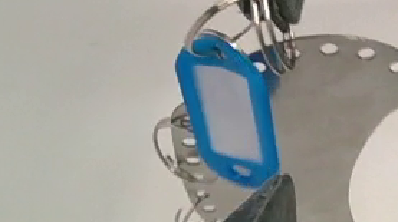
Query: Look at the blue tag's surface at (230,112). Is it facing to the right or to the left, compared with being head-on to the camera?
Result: left
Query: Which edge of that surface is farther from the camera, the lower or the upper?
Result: lower
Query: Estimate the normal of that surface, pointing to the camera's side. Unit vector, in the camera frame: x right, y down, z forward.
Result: (-0.53, 0.60, -0.60)
